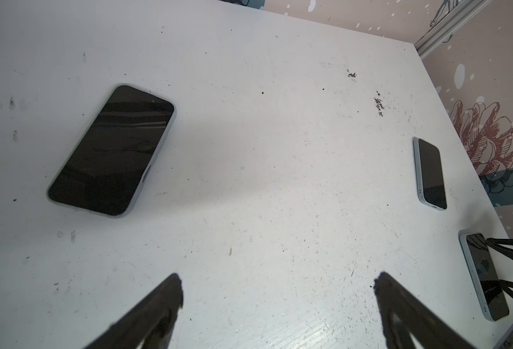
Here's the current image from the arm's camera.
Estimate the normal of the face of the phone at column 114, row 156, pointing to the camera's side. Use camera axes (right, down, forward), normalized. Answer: (0.27, -0.30, -0.92)
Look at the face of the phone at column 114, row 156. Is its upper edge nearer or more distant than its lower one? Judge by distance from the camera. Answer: More distant.
